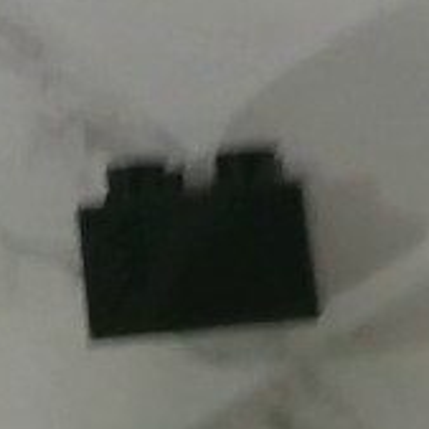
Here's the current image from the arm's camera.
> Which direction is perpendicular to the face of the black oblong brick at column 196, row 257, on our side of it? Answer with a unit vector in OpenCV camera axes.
x=-0.13, y=-0.01, z=-0.99
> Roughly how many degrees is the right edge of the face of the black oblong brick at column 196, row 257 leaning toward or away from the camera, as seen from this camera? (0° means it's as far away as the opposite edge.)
8 deg toward the camera
